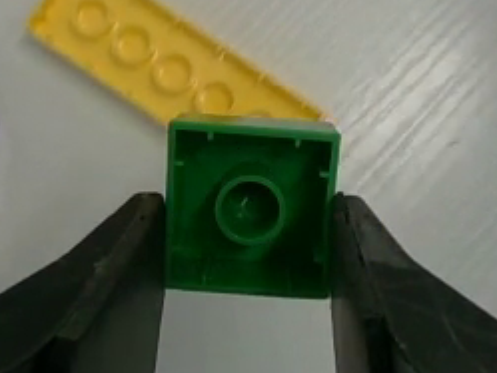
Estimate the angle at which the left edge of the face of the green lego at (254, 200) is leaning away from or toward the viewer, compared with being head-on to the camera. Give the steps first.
Normal (right, down, forward): [-0.06, 0.18, -0.98]
Result: away from the viewer by 3 degrees
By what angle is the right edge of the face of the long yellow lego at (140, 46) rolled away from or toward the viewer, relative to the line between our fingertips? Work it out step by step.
Normal (right, down, forward): [-0.05, 0.04, -1.00]
Line between the fingertips: [1.00, 0.00, -0.04]
Result: 0 degrees
